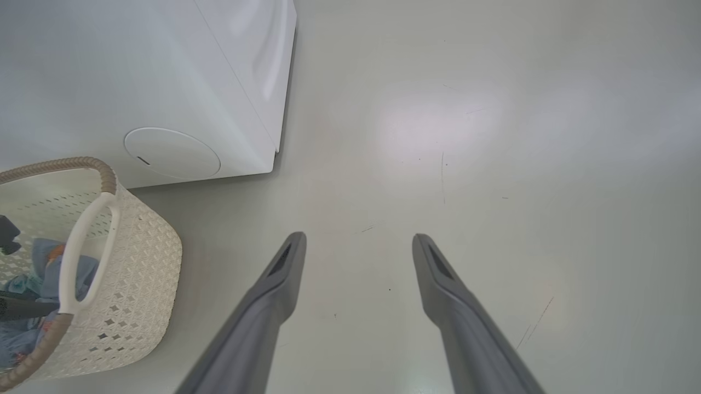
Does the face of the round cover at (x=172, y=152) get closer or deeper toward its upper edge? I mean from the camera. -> closer
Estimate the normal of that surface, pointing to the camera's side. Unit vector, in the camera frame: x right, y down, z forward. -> (0.04, 0.89, -0.46)
